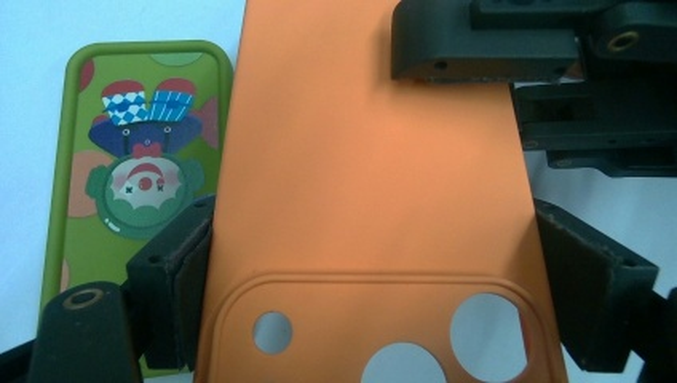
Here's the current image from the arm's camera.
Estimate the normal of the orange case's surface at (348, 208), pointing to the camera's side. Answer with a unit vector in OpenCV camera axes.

x=0.03, y=-0.32, z=-0.95

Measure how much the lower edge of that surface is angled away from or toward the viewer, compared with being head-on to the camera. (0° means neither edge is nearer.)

Toward the viewer by 16°.

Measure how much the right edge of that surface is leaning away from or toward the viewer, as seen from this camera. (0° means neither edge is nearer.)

Away from the viewer by 3°.

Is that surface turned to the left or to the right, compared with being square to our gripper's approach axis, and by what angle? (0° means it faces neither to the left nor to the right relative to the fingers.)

To the right by 2°.

